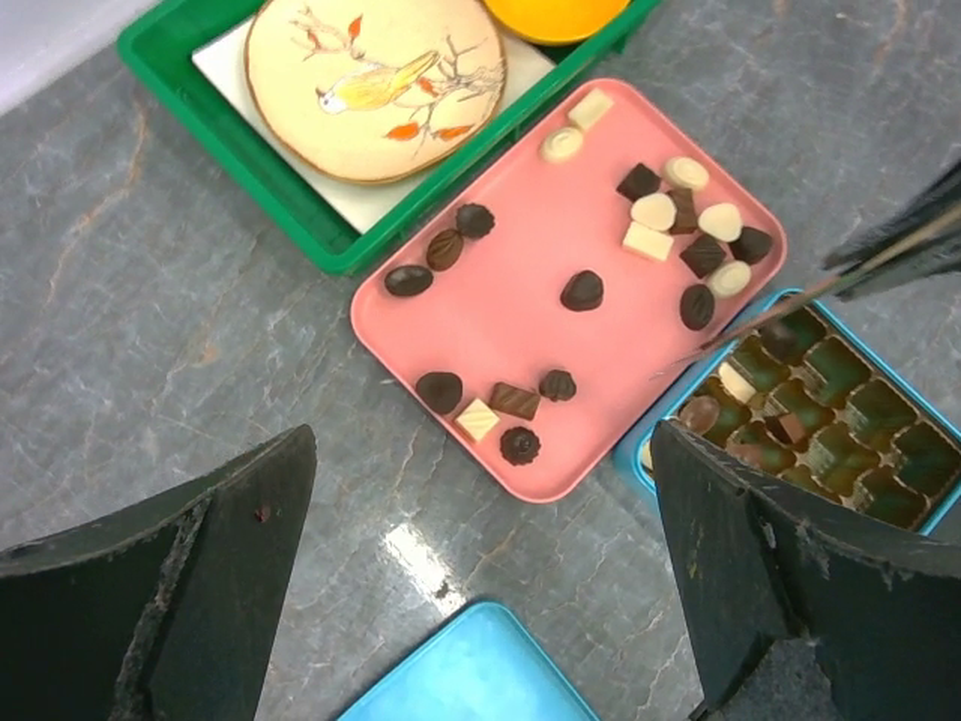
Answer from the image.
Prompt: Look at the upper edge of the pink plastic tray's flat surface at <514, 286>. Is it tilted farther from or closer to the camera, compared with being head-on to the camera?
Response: farther

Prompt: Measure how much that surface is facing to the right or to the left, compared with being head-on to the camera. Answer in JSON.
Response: {"direction": "right", "degrees": 5}

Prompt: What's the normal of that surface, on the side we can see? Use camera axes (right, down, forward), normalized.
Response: (0.03, -0.16, -0.99)

